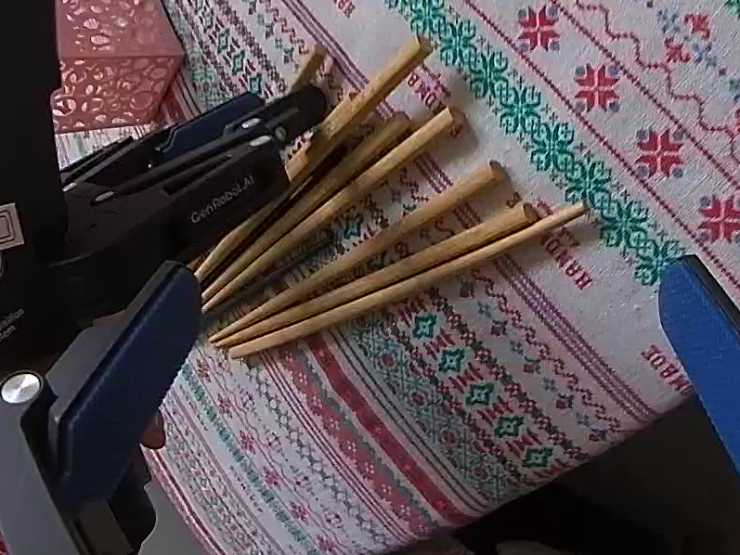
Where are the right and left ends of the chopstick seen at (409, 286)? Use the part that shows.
(585, 206) and (230, 354)
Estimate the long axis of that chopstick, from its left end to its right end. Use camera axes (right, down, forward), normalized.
x=0.68, y=-0.31, z=-0.67
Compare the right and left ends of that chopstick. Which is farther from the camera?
left
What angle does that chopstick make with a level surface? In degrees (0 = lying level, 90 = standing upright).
0 degrees
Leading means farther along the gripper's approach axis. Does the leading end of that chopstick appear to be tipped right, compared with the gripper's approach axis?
no
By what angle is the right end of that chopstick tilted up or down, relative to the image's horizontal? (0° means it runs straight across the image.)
23 degrees up
